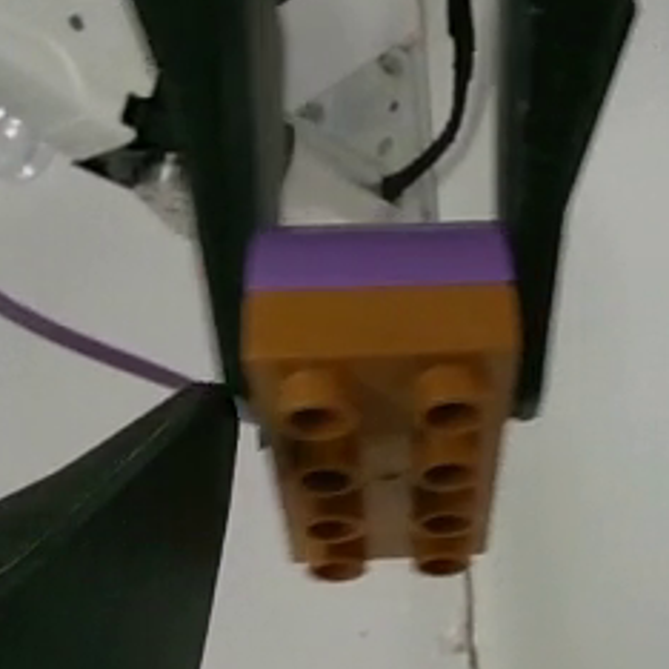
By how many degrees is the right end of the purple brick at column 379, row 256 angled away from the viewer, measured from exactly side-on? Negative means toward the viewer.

-1

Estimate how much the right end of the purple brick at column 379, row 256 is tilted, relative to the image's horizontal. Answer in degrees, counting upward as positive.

1

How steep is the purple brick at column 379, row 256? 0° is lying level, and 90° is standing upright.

42 deg

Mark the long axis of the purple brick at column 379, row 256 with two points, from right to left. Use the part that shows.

column 510, row 253 and column 246, row 260

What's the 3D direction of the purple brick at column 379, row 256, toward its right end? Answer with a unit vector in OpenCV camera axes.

(1.00, -0.03, -0.06)

